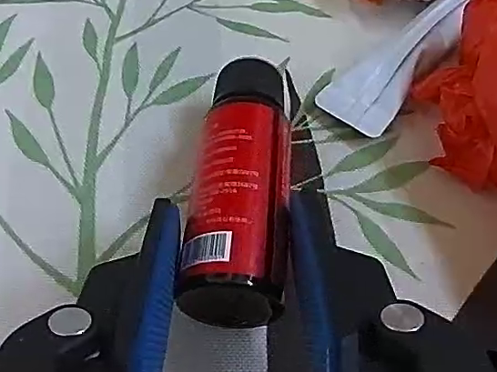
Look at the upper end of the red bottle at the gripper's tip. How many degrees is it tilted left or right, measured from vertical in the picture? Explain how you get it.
Ends: upper [254, 57]; lower [227, 328]
Result: Right by 6 degrees
